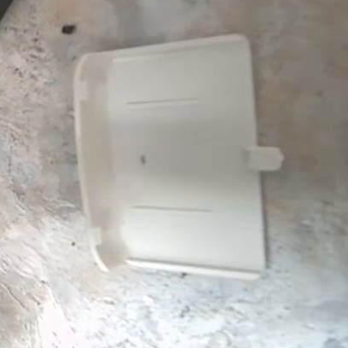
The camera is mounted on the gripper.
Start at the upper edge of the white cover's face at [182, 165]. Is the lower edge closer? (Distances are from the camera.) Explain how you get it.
Normal (right, down, forward): (-0.25, 0.21, -0.95)
Result: nope
